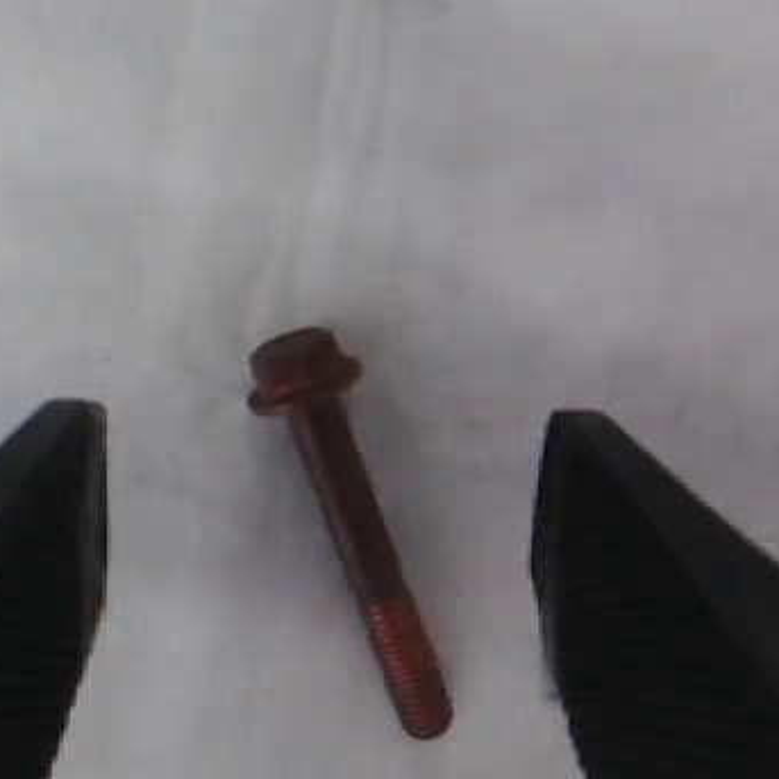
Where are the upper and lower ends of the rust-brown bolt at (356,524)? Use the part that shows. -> (286,334) and (434,737)
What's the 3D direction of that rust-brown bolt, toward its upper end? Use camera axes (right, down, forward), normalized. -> x=-0.31, y=-0.88, z=-0.35
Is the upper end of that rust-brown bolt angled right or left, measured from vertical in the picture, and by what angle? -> 20° left
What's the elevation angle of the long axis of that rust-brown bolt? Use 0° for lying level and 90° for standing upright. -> 8°
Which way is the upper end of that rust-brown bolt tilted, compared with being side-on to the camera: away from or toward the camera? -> Toward
